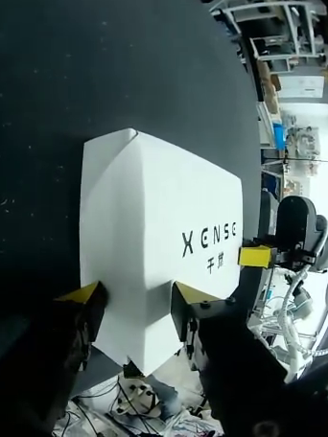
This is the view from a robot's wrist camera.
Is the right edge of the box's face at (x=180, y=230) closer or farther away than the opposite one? Farther away.
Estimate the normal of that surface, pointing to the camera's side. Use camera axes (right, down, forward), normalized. [0.80, 0.03, -0.60]
